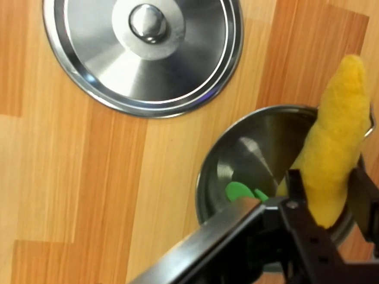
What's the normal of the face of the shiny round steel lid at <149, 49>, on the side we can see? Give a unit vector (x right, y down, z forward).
(0.01, 0.17, -0.99)
